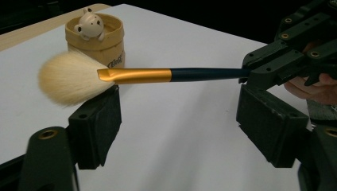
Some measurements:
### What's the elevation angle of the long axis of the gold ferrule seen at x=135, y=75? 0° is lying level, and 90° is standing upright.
10 degrees.

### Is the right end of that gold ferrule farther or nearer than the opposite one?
Farther.

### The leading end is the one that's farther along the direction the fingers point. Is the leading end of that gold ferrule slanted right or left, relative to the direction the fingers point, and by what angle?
Right by 62 degrees.

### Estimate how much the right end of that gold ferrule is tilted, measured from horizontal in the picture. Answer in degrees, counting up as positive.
1

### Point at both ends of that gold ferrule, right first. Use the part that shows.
x=171, y=75 and x=97, y=76

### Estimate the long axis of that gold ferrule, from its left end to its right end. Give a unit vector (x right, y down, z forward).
x=0.88, y=-0.06, z=0.48

